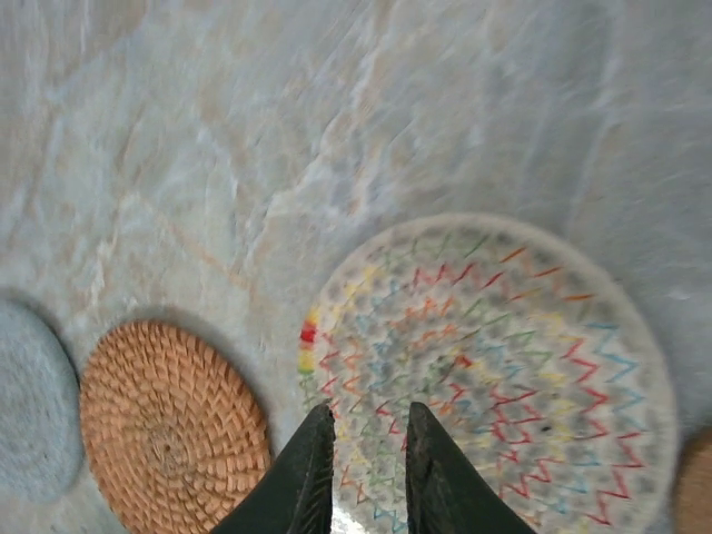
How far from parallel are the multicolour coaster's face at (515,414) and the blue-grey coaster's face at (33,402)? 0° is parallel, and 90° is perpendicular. 8°
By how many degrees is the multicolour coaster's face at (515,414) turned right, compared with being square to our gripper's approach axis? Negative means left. -25
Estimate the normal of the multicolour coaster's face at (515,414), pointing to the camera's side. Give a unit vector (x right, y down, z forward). [-0.41, -0.02, -0.91]
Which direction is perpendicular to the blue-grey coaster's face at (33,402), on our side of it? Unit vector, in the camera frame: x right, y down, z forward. [-0.41, 0.12, -0.90]
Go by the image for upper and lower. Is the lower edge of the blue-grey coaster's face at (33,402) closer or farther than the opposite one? farther
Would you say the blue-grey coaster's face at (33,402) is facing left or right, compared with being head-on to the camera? left
